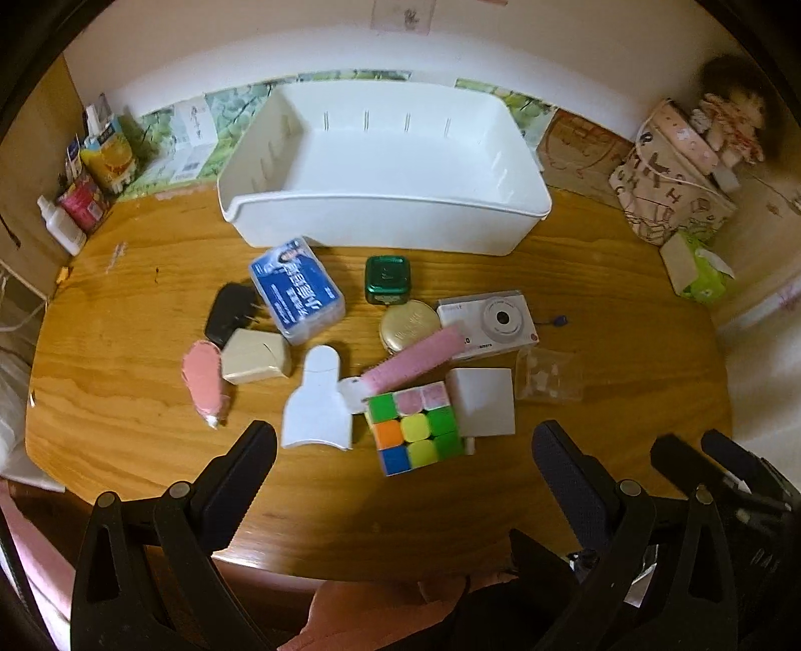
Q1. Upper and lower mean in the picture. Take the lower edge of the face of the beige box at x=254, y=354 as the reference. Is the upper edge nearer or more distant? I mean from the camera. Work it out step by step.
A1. Normal (right, down, forward): [0.04, -0.41, -0.91]
Result: More distant

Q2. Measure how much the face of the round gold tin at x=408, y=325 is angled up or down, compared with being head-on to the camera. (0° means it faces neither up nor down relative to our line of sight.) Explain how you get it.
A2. Normal (right, down, forward): [0.08, -0.37, -0.93]
Result: Up by 22 degrees

